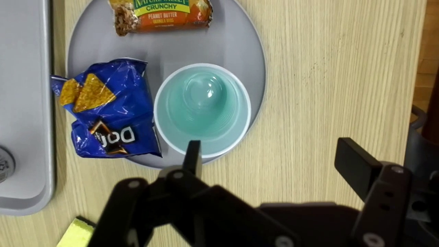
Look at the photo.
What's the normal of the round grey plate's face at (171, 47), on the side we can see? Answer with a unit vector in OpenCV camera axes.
x=0.03, y=0.28, z=-0.96
